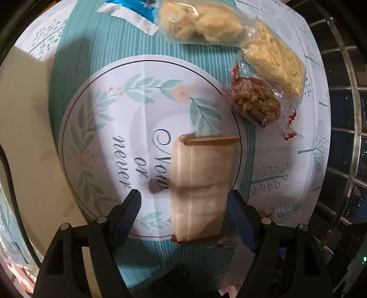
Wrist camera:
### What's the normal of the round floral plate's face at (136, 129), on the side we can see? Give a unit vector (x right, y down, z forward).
x=0.14, y=0.19, z=-0.97

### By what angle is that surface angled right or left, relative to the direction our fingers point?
right by 7 degrees

